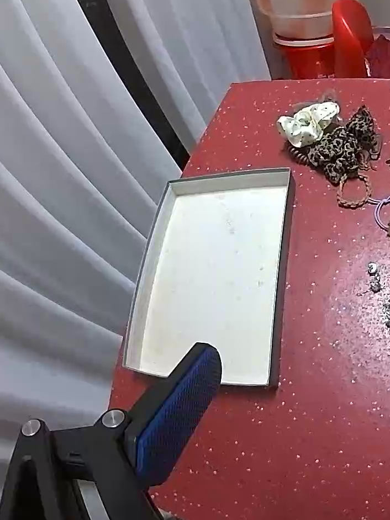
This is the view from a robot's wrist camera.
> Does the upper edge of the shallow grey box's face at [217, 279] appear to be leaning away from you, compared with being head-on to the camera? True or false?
true
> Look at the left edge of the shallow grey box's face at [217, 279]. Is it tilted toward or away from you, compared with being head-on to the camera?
away from me
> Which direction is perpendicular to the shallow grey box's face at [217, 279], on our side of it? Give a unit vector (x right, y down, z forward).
(-0.47, -0.42, -0.77)
